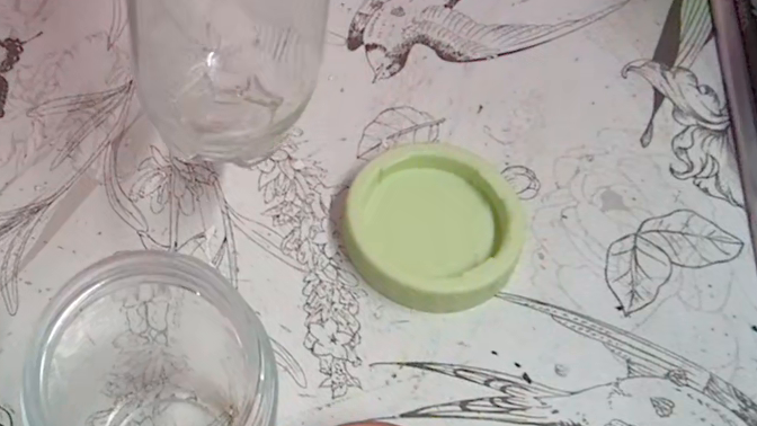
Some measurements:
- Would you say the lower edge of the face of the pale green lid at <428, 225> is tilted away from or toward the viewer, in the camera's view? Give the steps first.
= Normal (right, down, forward): (0.08, -0.55, -0.83)
Result: toward
